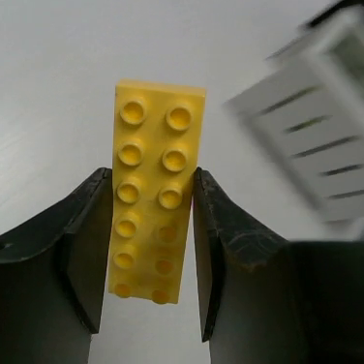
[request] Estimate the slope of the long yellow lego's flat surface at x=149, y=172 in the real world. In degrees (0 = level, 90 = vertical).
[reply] 50°
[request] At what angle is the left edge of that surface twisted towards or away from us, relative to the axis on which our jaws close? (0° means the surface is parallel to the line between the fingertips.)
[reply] away by 4°
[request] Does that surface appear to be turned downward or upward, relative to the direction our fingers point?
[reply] up
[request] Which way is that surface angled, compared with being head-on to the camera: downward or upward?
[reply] down
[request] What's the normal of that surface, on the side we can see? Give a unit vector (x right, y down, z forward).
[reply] [-0.04, 0.45, -0.89]
